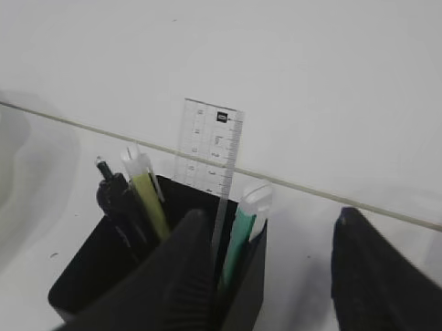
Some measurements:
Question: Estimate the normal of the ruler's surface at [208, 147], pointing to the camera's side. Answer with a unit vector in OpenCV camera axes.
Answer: (-0.23, 0.43, -0.87)

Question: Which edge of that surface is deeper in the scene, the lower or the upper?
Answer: the lower edge

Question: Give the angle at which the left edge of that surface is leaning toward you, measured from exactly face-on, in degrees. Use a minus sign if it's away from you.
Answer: -16

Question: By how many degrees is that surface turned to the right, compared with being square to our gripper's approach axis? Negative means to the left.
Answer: -9

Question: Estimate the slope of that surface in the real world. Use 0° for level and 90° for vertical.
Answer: 63 degrees

